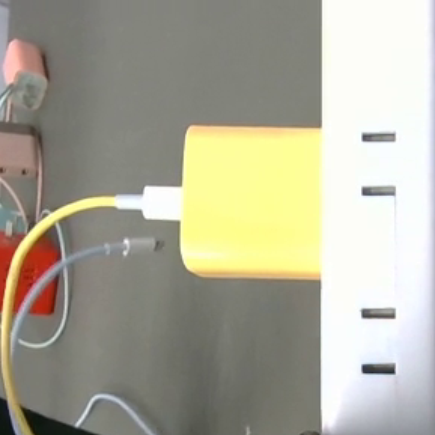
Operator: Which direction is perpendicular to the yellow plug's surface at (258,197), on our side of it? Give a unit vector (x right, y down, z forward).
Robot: [-0.37, -0.28, -0.89]
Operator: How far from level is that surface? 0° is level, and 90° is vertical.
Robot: 39°
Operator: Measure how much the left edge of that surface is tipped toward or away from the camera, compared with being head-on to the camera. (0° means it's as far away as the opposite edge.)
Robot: 19° away
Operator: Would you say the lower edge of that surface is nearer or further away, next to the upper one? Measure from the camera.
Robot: nearer
